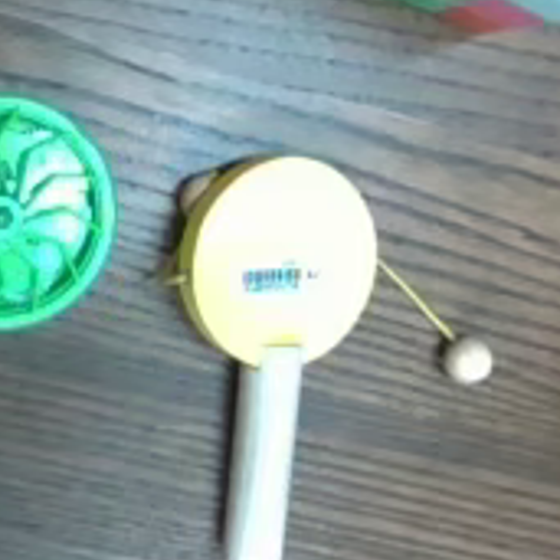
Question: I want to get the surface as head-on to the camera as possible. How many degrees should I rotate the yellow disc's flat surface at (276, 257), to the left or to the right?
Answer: Turn it left by 24°.

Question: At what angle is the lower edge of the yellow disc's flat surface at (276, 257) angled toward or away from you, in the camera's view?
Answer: Away by 8°.

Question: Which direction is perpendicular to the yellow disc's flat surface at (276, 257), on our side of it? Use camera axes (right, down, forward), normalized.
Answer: [0.41, 0.15, -0.90]

